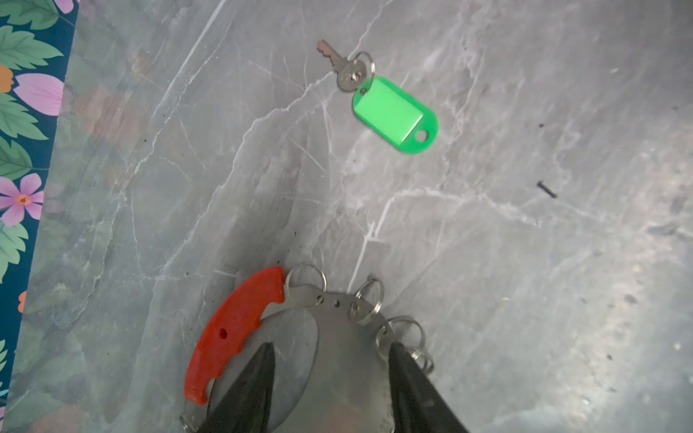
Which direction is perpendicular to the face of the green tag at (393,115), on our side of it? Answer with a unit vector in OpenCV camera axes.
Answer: x=-0.32, y=-0.03, z=-0.95
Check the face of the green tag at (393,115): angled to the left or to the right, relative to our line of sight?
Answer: Left
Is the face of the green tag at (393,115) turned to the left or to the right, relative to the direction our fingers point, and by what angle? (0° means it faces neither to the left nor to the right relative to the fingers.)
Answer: 25 deg left
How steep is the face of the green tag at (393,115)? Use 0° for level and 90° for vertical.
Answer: 2 deg
